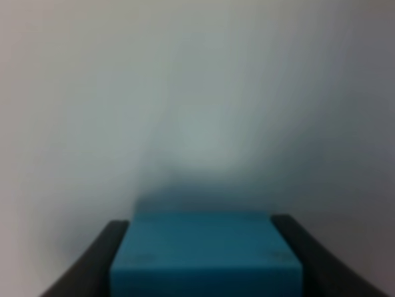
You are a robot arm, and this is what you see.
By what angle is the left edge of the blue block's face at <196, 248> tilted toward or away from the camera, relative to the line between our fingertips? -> 0 deg
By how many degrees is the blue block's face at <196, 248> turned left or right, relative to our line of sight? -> right by 1 deg
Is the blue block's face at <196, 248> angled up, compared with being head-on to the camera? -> yes
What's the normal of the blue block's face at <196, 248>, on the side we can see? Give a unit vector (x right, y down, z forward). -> (0.00, -0.98, -0.20)
